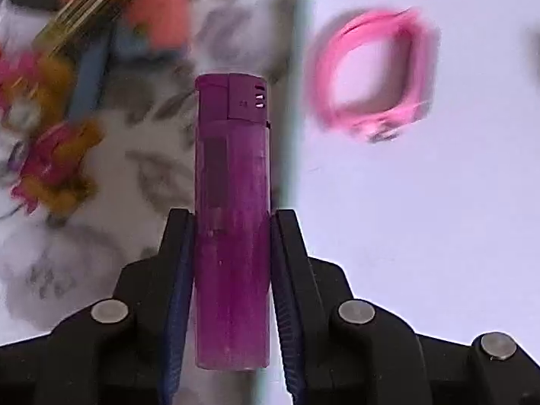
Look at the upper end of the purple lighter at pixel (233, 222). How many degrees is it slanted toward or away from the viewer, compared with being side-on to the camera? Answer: 5° away.
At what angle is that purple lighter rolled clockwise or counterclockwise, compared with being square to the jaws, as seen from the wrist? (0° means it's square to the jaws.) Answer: 1° CCW.
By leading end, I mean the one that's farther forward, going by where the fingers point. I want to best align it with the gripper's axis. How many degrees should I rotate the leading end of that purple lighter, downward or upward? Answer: Turn it 56° down.
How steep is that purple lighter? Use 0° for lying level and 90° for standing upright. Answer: 4°.
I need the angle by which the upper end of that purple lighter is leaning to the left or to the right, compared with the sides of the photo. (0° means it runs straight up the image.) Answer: 1° left.
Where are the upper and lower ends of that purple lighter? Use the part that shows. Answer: (231, 73) and (234, 371)
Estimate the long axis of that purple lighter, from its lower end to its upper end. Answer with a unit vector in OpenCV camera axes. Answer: x=-0.03, y=-0.99, z=0.12
